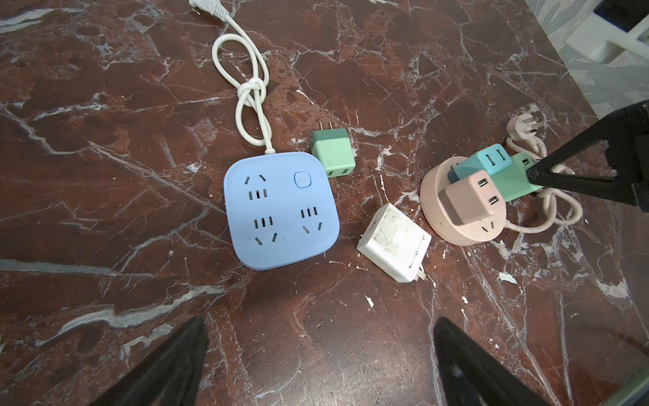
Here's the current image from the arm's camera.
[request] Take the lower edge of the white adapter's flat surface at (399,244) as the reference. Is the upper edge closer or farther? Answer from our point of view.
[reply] Farther.
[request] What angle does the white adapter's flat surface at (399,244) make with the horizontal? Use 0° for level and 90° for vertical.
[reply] 0°.
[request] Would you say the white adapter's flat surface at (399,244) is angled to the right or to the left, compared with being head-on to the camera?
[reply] To the right.
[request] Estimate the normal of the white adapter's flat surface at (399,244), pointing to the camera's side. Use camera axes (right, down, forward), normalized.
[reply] x=0.25, y=-0.31, z=-0.92
